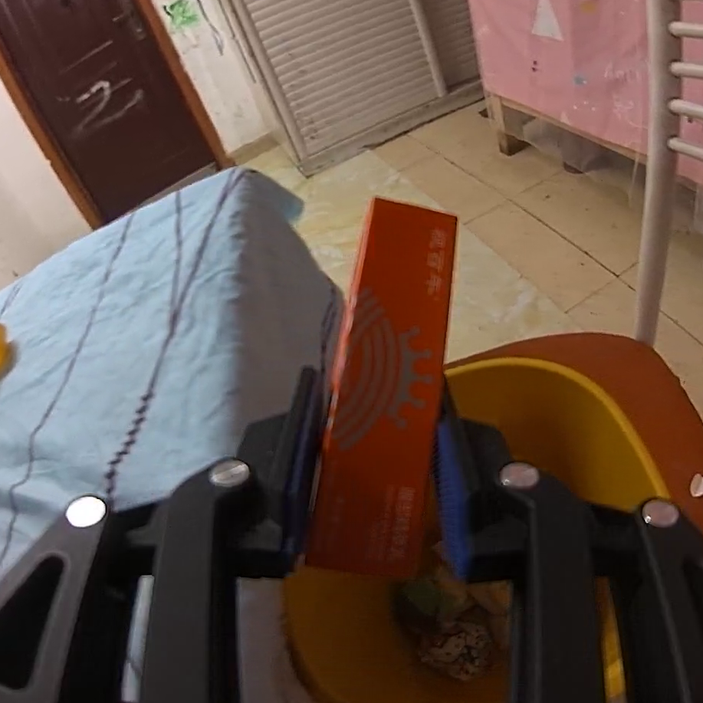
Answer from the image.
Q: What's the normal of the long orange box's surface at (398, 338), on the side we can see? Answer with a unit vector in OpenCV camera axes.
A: (0.11, -0.26, -0.96)
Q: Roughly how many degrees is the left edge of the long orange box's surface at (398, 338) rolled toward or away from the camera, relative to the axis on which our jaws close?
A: toward by 8°
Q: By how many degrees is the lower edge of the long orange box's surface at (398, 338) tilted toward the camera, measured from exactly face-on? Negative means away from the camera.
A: 17
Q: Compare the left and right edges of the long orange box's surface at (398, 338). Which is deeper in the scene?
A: right
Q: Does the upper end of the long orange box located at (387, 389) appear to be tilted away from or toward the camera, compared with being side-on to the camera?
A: away
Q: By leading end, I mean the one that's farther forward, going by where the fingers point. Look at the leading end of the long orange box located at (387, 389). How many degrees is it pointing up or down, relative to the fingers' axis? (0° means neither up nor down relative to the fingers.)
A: up by 52°
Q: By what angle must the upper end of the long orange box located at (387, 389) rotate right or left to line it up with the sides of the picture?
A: turn it left by 8°
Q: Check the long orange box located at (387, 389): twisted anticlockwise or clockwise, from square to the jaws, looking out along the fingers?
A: clockwise
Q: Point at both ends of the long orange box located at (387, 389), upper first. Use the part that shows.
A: (413, 203) and (357, 573)
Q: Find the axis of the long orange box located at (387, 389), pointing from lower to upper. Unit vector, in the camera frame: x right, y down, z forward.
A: (0.16, -0.96, 0.24)
